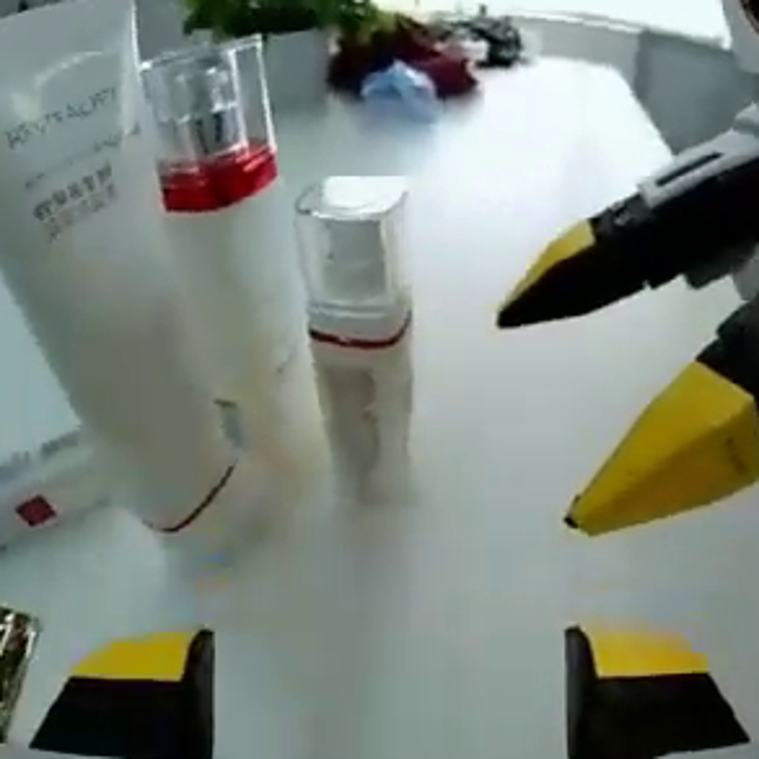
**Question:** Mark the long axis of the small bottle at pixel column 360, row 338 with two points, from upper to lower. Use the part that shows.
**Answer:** column 343, row 176 and column 377, row 500

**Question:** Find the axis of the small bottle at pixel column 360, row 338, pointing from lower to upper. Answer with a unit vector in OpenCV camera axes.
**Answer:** (-0.07, -0.82, -0.57)

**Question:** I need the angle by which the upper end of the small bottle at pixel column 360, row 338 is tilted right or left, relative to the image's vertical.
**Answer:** Left by 6°

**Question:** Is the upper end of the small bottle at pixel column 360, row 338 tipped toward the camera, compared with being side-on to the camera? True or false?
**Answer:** True

